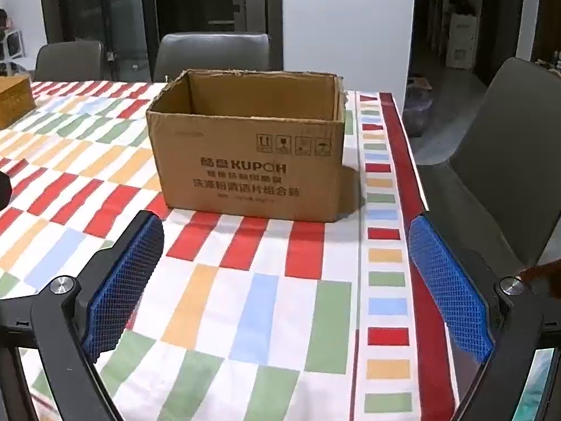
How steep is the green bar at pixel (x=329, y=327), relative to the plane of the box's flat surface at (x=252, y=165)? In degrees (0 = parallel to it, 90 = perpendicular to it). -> 88 degrees
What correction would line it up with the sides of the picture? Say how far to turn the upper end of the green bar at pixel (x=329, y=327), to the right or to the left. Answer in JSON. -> {"turn": "left", "degrees": 4}
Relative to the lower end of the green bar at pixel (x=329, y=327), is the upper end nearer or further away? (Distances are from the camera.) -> Further away
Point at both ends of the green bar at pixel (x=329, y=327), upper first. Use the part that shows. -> (x=332, y=281) and (x=326, y=373)
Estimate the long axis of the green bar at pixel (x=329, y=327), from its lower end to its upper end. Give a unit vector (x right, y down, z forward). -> [0.15, -0.66, 0.74]
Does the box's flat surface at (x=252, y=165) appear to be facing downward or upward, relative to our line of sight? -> Down
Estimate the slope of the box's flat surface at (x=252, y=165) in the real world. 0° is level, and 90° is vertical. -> 87 degrees
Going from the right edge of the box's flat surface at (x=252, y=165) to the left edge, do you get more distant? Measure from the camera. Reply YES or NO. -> YES
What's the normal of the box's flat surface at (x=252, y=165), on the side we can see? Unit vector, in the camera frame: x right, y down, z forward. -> [-0.14, 0.69, -0.71]
